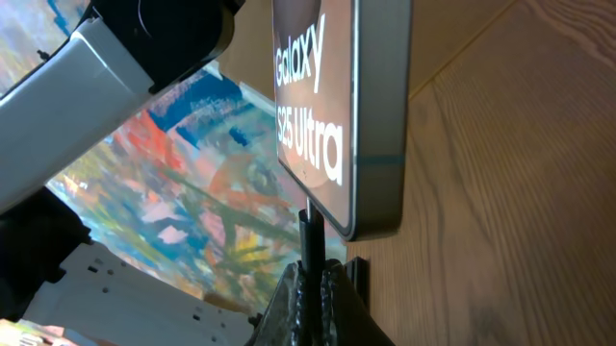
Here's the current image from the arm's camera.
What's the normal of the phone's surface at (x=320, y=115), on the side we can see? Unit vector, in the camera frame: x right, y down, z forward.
x=-0.97, y=0.05, z=-0.24

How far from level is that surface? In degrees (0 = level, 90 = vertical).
33 deg

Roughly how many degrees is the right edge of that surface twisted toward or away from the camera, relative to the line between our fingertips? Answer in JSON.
{"direction": "toward", "degrees": 76}

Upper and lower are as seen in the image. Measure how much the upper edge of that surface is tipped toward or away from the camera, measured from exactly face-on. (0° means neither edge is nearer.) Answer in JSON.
{"direction": "toward", "degrees": 1}

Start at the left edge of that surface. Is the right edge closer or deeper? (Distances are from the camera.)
Closer

